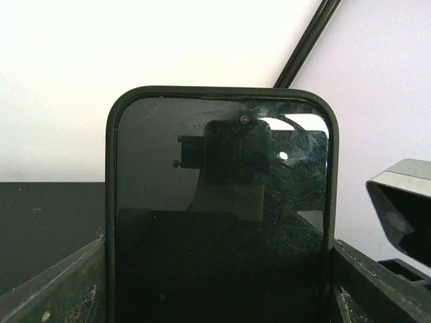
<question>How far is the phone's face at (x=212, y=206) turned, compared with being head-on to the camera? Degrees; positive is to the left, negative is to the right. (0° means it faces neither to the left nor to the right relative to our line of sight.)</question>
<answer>0</answer>
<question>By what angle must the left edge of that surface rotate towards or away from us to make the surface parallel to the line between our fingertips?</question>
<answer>turn it 2 degrees away from us</answer>
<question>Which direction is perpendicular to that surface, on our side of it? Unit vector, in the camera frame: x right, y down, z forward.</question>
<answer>(0.01, 0.03, -1.00)</answer>
